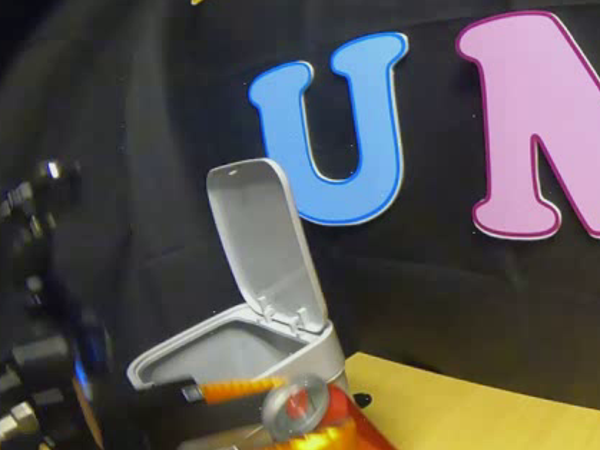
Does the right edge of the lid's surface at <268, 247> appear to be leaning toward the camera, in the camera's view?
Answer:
yes
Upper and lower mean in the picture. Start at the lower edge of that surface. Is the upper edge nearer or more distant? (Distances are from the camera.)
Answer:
nearer
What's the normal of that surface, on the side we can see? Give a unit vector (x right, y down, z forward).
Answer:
(-0.80, 0.33, -0.50)
